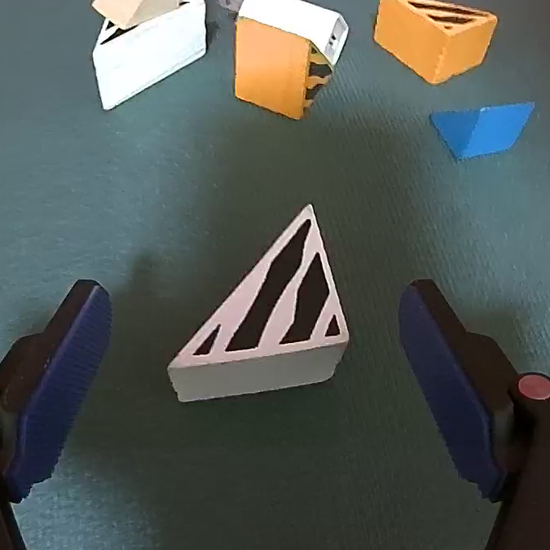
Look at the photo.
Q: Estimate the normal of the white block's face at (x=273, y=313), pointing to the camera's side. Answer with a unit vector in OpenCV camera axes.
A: [-0.05, -0.57, -0.82]
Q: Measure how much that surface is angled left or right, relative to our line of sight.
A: Left by 3°.
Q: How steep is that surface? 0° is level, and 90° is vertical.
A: 8°.
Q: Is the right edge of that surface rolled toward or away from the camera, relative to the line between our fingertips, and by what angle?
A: Toward the camera by 5°.
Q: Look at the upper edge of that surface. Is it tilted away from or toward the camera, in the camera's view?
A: Away from the camera.
